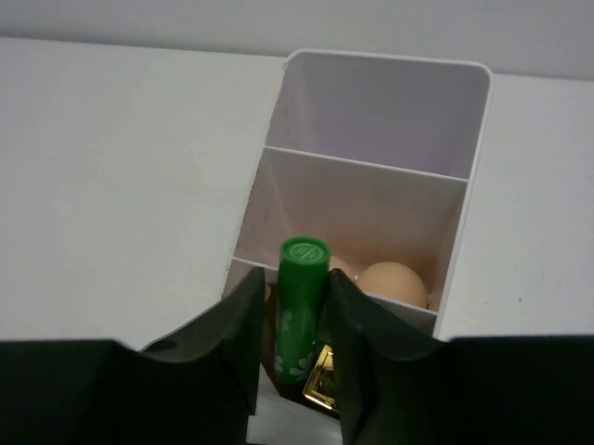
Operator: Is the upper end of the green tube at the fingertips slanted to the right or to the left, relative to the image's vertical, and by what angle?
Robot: To the right by 5°
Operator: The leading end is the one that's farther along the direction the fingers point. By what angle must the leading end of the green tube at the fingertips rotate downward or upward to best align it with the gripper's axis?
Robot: Turn it downward by 62°
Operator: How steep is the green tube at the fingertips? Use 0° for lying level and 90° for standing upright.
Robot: 53°
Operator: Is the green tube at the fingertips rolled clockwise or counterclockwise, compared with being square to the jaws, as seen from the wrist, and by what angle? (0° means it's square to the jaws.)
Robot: Clockwise by 5°
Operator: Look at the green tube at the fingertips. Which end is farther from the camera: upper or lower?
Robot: The lower end
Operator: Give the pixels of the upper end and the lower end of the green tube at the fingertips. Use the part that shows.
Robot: x=305, y=236 and x=292, y=384
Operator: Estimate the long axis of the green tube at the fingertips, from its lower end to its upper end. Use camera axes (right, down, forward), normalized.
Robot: [0.07, -0.94, -0.34]
